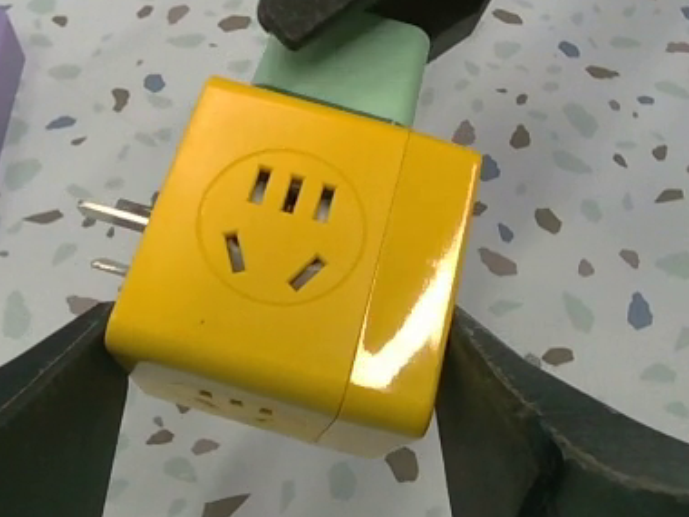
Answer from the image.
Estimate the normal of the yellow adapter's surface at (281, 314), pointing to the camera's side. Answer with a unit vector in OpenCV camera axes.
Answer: x=0.08, y=-0.38, z=-0.92
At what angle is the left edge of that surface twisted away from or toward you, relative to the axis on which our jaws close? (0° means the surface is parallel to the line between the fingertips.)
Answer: 2 deg toward me.
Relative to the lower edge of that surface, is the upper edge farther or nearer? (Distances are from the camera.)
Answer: Farther.
